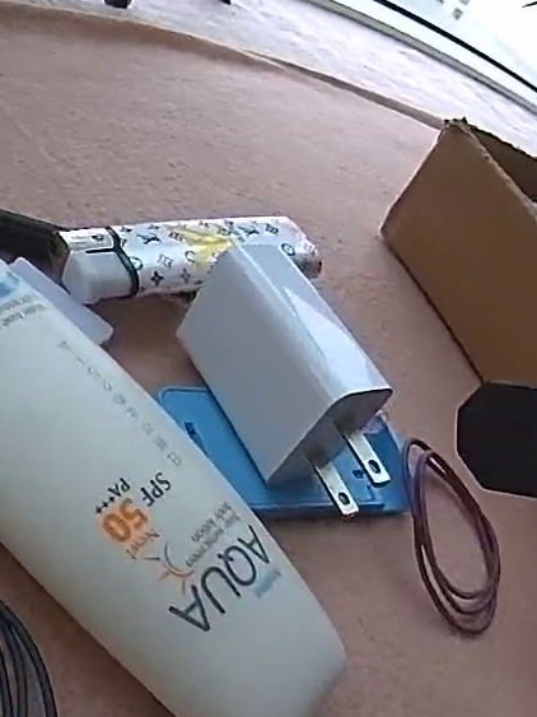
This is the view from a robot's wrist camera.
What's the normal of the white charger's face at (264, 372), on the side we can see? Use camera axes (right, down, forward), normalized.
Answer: (-0.68, 0.08, -0.73)
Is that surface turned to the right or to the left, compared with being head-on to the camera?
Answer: To the left
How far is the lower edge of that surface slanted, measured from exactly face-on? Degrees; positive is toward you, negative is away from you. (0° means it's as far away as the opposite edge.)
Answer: -7
